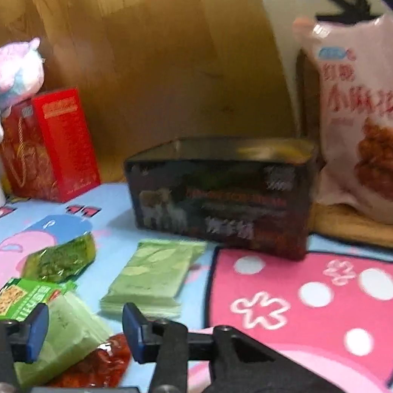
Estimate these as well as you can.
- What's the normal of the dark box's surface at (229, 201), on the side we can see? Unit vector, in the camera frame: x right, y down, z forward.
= x=-0.46, y=0.35, z=-0.82
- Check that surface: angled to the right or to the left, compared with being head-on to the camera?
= to the left
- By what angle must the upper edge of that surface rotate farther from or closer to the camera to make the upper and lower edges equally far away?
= turn it farther from the camera by 23°
